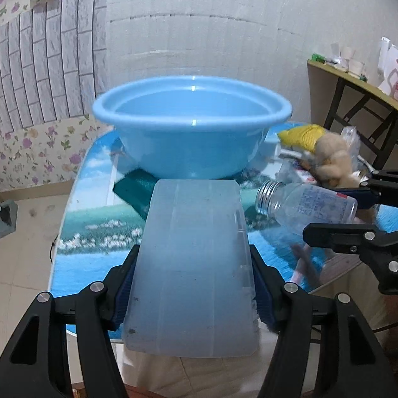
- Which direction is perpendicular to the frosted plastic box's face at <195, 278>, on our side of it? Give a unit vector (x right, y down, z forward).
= x=0.01, y=-0.70, z=-0.71
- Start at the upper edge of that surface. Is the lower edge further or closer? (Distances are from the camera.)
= Closer.
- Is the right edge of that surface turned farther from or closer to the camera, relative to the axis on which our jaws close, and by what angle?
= Closer to the camera by 2 degrees.
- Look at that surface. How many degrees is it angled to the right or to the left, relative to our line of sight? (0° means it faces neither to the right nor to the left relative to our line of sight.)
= 0 degrees.
